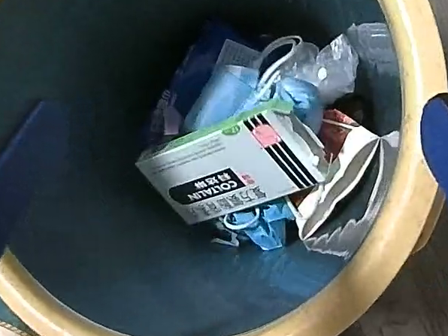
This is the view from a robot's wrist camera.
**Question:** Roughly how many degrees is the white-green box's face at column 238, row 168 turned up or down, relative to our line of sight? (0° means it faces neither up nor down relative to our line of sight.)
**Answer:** down by 37°

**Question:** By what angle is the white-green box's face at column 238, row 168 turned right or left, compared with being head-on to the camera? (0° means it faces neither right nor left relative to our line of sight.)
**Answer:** left by 19°

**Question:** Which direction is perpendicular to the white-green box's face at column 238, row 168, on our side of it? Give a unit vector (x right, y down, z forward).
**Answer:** x=-0.29, y=0.58, z=-0.76

